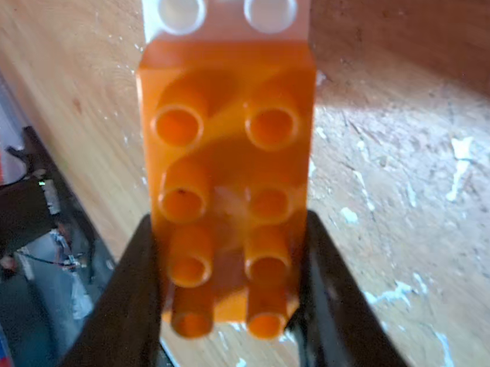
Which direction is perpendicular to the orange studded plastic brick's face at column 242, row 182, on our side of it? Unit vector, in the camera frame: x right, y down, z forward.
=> x=0.00, y=0.62, z=-0.78
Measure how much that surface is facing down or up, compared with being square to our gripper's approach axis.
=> Up by 11 deg
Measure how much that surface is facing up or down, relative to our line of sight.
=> Down by 38 deg
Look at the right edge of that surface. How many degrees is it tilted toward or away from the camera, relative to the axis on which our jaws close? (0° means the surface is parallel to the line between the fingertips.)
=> Toward by 1 deg
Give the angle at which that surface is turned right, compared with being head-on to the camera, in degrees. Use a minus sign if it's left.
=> 0
